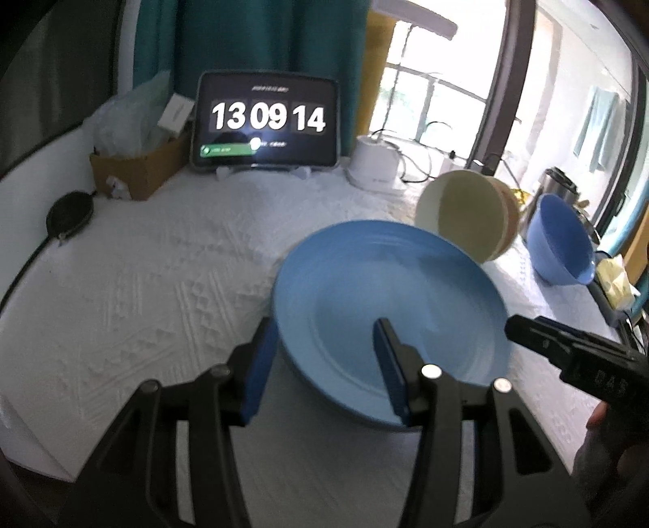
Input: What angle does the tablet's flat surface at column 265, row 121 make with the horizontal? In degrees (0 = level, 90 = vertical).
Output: 60°
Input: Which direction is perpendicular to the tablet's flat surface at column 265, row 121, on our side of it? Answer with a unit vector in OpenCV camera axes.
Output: (0.33, 0.24, -0.91)
